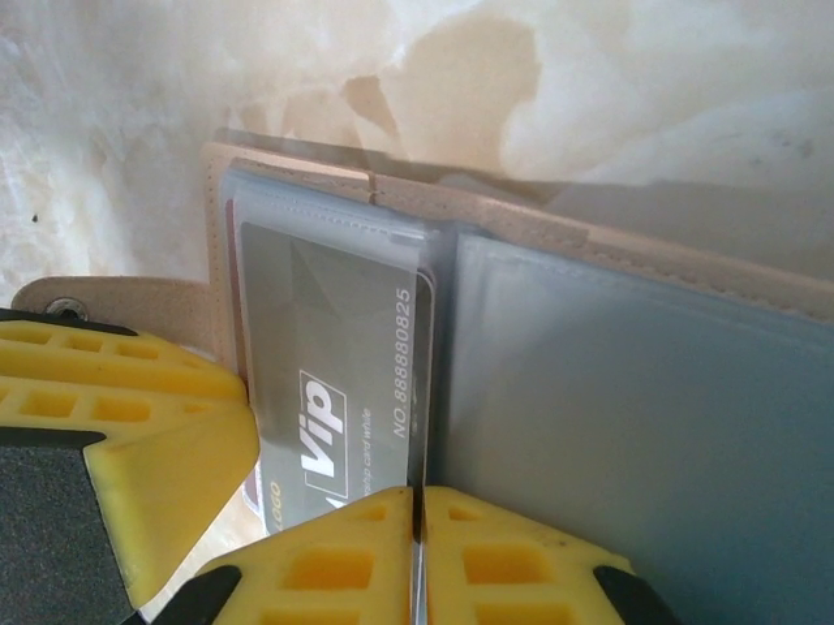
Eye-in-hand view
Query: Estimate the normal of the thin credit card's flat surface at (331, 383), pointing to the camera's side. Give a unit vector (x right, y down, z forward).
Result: (-0.64, 0.22, -0.73)
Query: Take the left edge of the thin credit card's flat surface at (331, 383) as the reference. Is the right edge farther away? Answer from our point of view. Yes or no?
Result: no
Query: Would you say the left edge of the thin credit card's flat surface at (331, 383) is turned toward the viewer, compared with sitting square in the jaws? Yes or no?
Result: no
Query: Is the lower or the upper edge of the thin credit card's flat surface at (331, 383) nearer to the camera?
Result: upper
